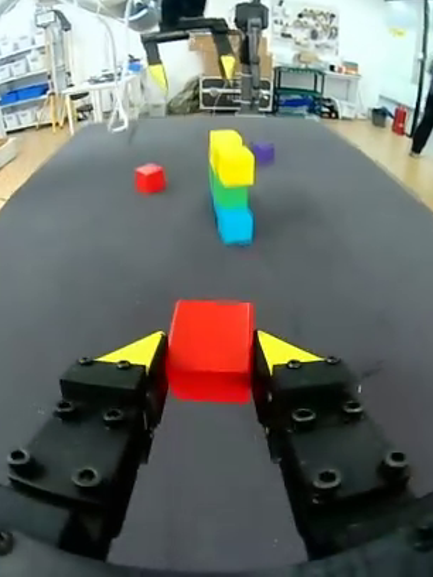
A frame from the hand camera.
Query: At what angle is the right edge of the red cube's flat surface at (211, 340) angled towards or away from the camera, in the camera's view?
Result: 3 deg away.
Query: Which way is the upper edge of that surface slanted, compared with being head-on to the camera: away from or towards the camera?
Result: Away.
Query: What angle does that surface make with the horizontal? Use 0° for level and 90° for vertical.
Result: 3 deg.
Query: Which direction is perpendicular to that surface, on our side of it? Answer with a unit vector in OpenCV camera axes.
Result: [0.05, -0.73, -0.69]
